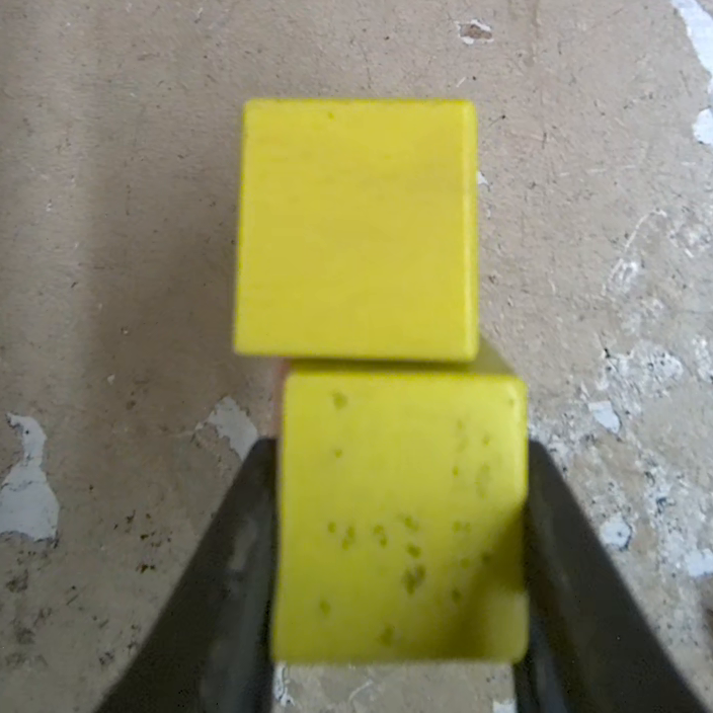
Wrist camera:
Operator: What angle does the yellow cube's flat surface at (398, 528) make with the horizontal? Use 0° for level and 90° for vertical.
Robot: 5°
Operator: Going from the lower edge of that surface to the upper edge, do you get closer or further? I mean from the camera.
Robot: closer
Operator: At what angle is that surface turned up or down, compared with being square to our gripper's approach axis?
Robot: up by 34°
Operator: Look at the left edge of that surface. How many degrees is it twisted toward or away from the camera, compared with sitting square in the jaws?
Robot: 0°
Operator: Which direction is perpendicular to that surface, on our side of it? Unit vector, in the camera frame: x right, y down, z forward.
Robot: (-0.04, 0.21, -0.98)
